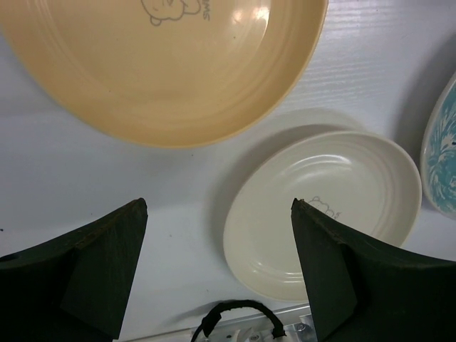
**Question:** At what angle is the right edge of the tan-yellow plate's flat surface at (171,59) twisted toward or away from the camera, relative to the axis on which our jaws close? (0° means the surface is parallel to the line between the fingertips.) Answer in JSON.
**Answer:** {"direction": "away", "degrees": 9}

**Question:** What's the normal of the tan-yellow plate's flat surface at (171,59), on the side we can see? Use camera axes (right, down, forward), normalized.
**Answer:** (0.16, 0.44, -0.88)

